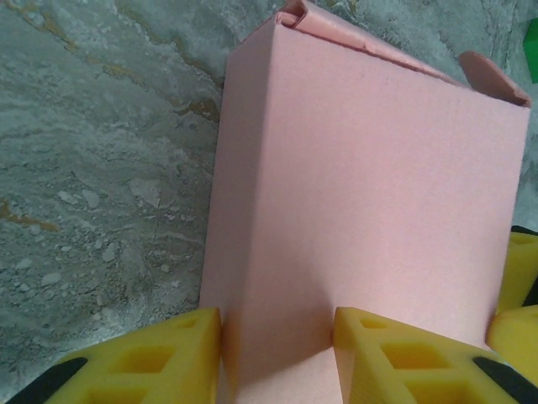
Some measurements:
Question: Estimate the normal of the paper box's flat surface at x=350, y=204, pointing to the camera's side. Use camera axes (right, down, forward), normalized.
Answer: x=0.42, y=0.09, z=-0.90

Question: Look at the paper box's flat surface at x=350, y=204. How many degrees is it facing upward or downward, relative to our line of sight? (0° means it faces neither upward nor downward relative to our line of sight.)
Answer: 7 degrees down

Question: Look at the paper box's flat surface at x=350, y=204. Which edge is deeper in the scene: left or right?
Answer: right

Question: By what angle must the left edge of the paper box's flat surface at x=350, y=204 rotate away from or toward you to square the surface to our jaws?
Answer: turn it 26 degrees away from me

